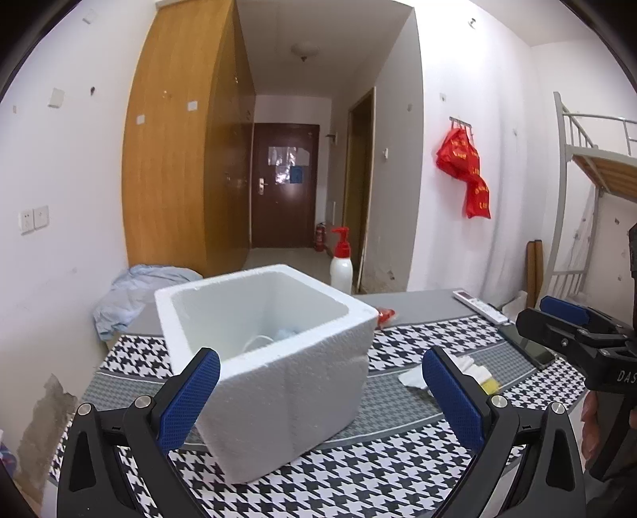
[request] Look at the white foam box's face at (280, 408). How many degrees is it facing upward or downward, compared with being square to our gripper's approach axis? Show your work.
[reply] Normal (right, down, forward): (0.63, 0.24, -0.74)
Fingers: (0.00, -0.19, 0.98)
Result: 7° down
